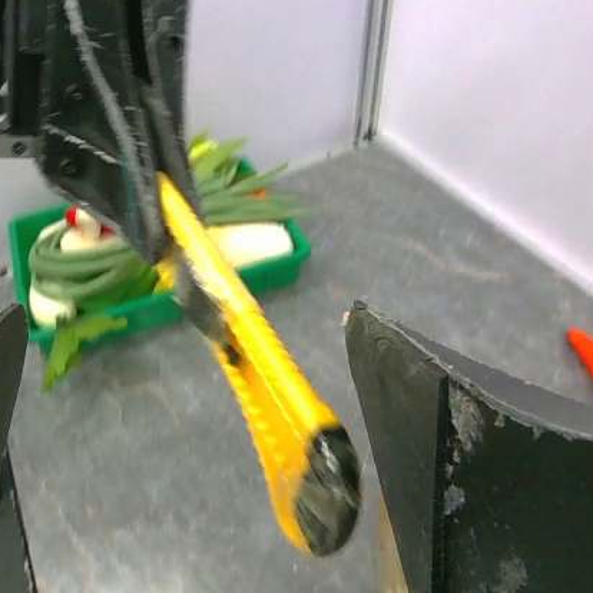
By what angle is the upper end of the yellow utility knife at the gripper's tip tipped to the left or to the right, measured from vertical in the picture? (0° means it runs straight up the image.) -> left by 28°
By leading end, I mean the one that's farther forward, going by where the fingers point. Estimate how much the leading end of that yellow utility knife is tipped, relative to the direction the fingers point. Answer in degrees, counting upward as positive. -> -4
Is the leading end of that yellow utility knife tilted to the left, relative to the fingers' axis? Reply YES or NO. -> YES
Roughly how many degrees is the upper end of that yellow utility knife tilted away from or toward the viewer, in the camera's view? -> away by 32°
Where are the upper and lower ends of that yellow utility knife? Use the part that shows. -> (x=154, y=176) and (x=351, y=543)
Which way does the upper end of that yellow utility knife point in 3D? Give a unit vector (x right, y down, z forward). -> x=-0.47, y=-0.73, z=0.50
